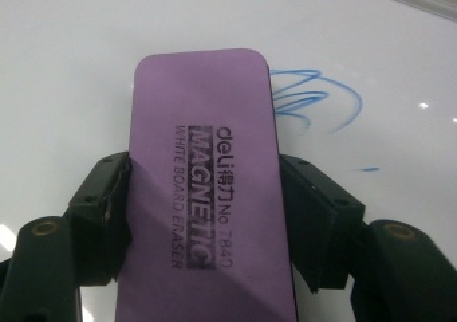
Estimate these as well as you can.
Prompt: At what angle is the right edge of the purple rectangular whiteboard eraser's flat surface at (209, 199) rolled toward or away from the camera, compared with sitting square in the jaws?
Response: toward the camera by 7°

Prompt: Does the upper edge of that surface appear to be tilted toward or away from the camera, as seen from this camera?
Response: away from the camera

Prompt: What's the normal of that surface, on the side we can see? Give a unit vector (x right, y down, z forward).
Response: [0.07, -0.27, -0.96]

